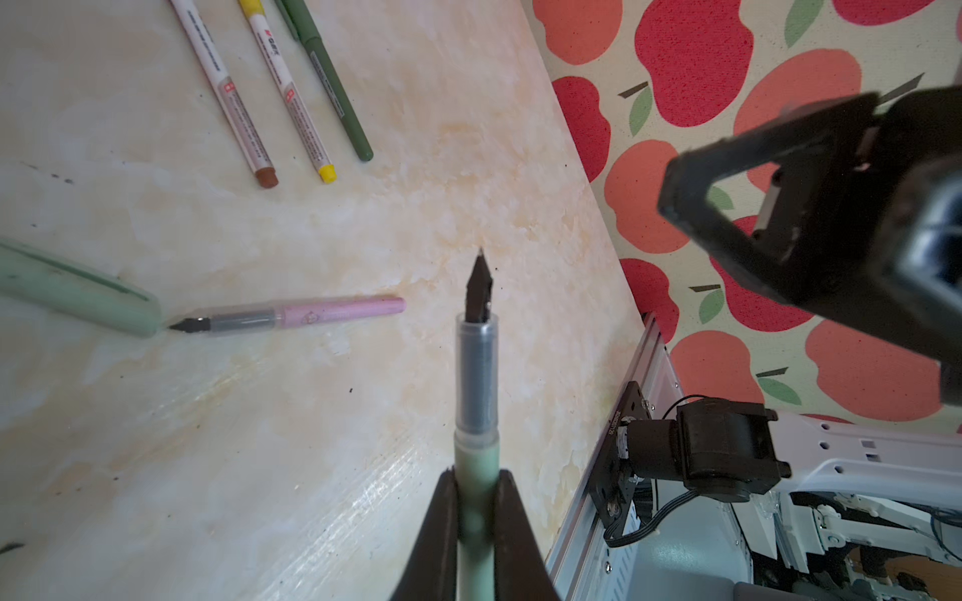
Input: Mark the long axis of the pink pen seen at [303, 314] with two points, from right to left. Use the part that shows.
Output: [405, 303] and [169, 328]
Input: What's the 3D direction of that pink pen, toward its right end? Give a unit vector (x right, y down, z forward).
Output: [0.68, -0.08, 0.73]
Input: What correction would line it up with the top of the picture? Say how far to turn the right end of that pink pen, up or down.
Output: turn it down by 6°
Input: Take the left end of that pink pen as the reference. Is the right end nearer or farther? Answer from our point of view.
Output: farther
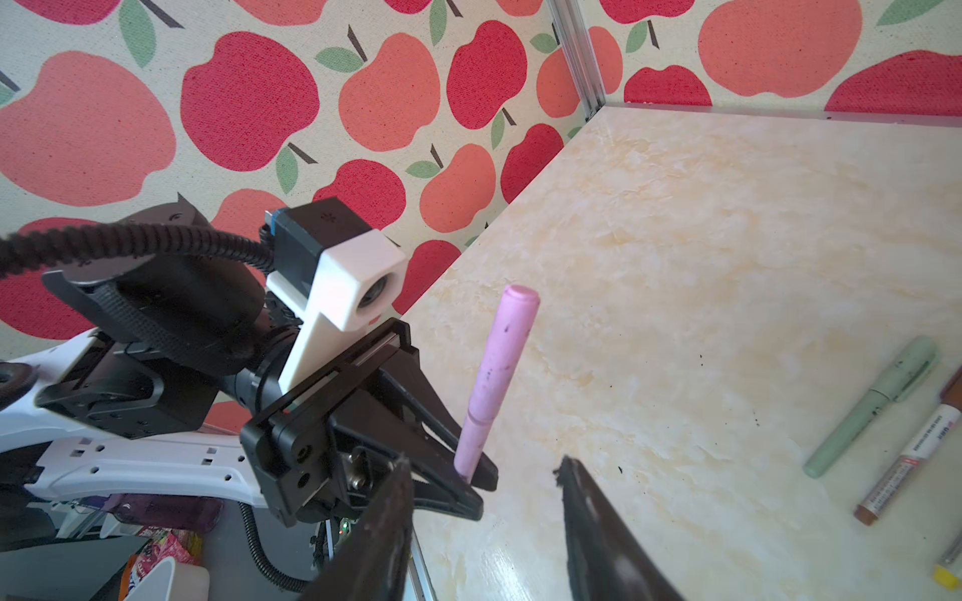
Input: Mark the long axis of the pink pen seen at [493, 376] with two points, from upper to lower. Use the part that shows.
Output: [523, 286] and [460, 478]
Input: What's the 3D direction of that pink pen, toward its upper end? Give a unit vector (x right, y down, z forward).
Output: [0.23, -0.82, -0.52]
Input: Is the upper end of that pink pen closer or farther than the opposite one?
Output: closer
